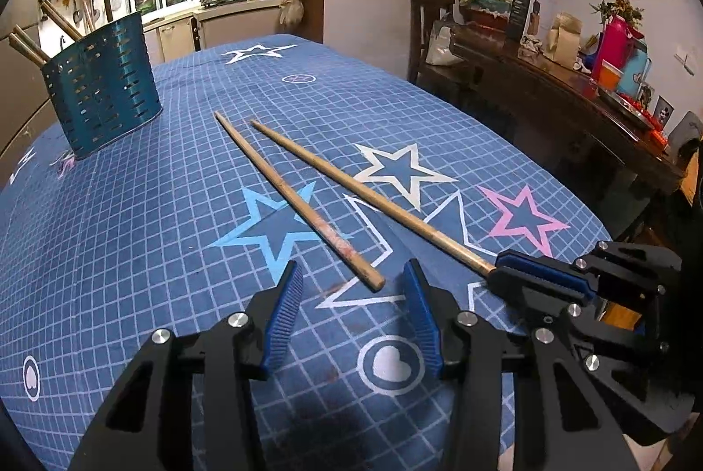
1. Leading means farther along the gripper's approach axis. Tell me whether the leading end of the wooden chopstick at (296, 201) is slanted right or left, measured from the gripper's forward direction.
left
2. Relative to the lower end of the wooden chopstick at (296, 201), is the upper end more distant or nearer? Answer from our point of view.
more distant
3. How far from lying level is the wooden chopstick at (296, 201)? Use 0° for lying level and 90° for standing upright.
0 degrees
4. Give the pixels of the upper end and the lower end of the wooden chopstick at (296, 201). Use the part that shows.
(215, 112) and (382, 287)
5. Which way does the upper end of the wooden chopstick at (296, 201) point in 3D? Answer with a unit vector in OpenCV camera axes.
x=-0.65, y=-0.61, z=0.45
